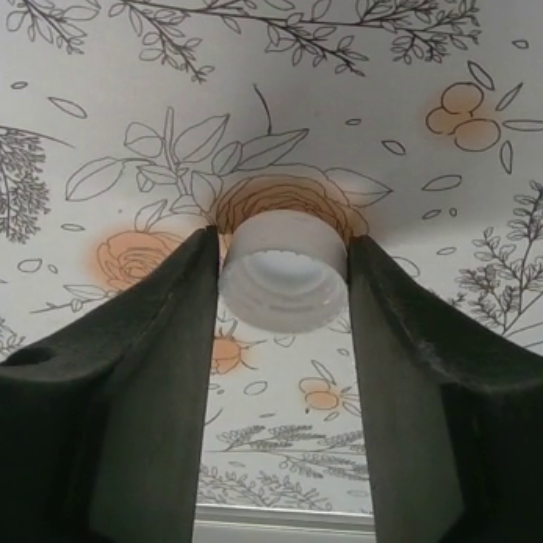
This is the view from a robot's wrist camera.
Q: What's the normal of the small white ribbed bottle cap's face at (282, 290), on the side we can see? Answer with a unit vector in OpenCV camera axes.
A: [-0.11, 0.57, -0.81]
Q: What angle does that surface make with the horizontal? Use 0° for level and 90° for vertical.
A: 12°
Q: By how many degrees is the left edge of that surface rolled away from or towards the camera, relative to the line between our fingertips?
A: 5° away
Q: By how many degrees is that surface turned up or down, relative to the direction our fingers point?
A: 25° up
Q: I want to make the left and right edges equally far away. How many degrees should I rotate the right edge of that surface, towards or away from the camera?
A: Turn it 7° away from the camera
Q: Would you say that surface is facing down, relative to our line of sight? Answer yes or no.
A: Yes
